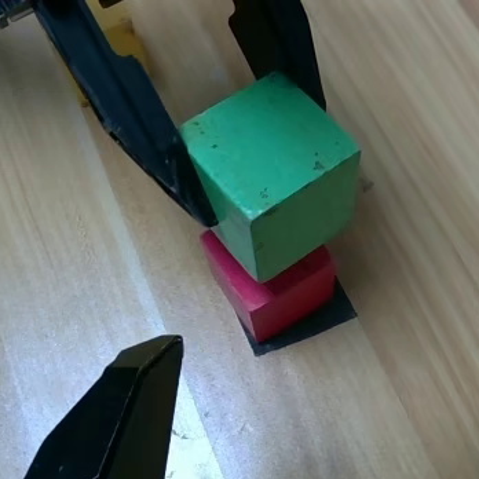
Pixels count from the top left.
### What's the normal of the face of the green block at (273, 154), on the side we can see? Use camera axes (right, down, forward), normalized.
x=-0.09, y=-0.56, z=-0.82

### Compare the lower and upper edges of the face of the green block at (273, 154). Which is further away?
upper

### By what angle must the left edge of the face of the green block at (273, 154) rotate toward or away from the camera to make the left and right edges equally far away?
turn it toward the camera by 3 deg

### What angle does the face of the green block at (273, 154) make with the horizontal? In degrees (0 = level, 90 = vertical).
4 deg

